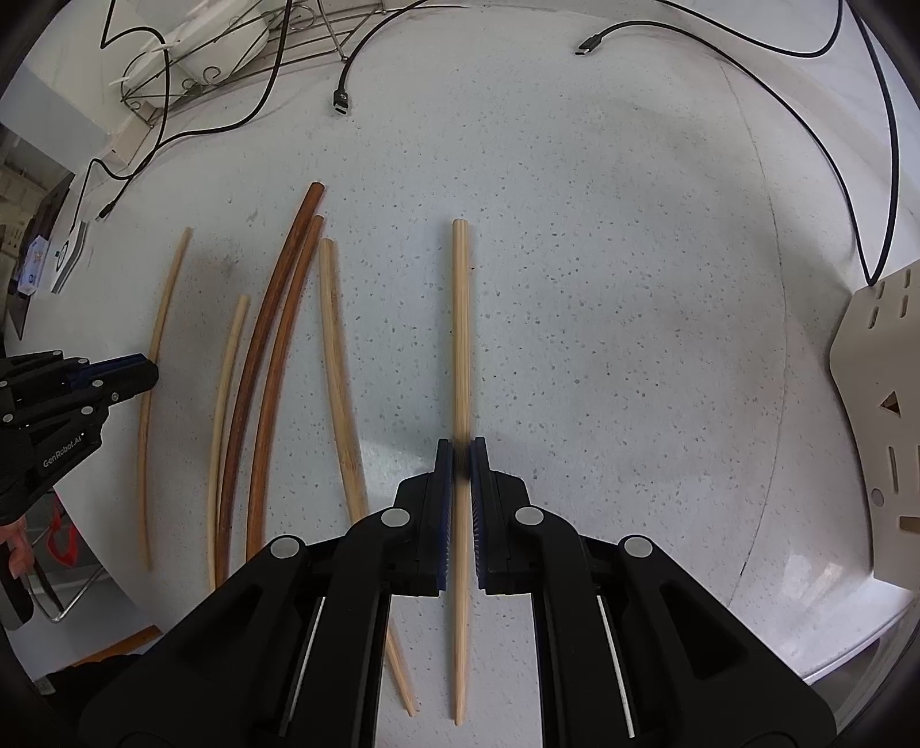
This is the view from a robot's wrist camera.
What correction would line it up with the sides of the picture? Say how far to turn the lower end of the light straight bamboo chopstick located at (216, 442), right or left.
turn it right by 6 degrees
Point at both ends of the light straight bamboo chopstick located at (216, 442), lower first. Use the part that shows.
(214, 591) and (245, 294)
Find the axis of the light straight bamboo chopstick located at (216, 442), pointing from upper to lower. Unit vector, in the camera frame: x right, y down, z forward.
[-0.17, 0.98, -0.11]
